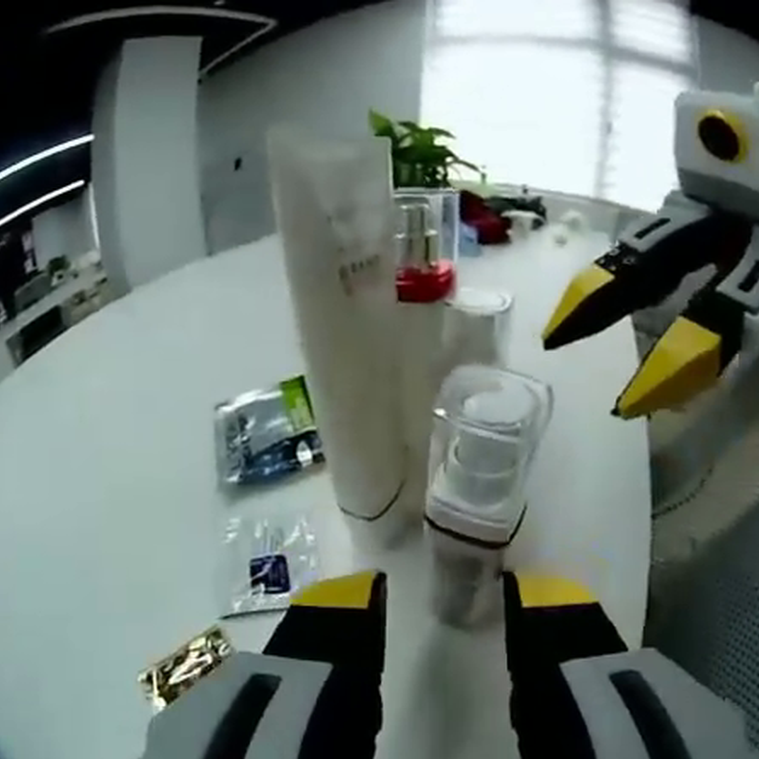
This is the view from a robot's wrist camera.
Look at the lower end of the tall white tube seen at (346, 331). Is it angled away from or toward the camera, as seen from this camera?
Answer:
away
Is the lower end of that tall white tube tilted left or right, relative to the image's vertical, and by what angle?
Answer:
right by 5°
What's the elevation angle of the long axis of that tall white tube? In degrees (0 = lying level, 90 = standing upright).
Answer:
86°
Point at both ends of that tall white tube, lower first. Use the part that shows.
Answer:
(376, 544) and (337, 120)
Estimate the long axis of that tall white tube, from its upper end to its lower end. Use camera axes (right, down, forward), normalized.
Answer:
[0.07, 0.88, 0.47]
